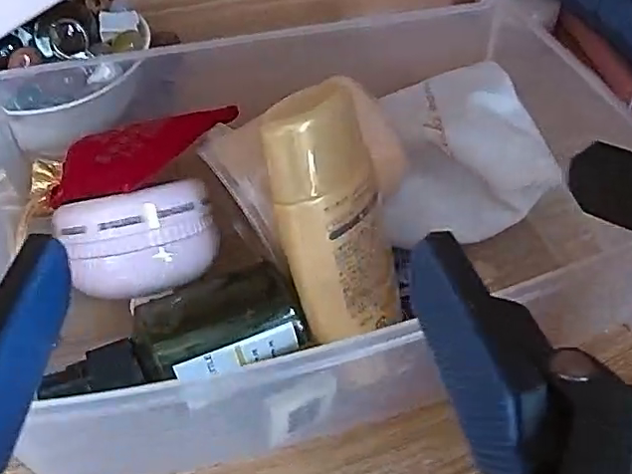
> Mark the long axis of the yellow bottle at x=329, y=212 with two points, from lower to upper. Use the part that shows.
x=352, y=337 and x=303, y=87
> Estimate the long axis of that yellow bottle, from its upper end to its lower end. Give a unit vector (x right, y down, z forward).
(0.19, 0.91, 0.37)
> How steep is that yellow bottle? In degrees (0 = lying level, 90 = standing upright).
59 deg.
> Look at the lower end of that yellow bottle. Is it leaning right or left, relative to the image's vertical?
Right.
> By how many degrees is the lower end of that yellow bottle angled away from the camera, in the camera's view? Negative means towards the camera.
21
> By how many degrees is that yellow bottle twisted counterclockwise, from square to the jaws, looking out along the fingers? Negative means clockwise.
13
